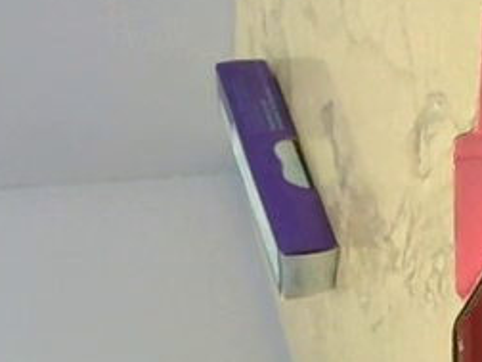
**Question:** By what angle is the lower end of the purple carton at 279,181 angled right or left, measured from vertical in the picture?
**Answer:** right by 18°

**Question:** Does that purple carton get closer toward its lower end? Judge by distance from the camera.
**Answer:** yes

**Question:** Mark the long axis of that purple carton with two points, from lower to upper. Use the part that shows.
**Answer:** 314,291 and 239,59

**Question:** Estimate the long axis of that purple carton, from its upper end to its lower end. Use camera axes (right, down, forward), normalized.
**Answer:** (0.19, 0.71, -0.68)

